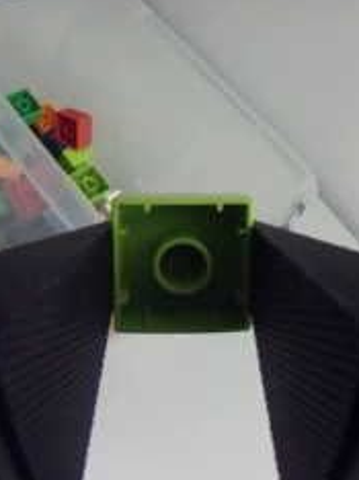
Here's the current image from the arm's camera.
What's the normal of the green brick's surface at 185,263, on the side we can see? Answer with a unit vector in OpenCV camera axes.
(0.03, 0.19, -0.98)
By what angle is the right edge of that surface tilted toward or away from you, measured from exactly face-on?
away by 3 degrees
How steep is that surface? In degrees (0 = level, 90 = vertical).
49 degrees
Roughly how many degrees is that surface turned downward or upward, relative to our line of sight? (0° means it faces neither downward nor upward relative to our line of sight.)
down by 14 degrees
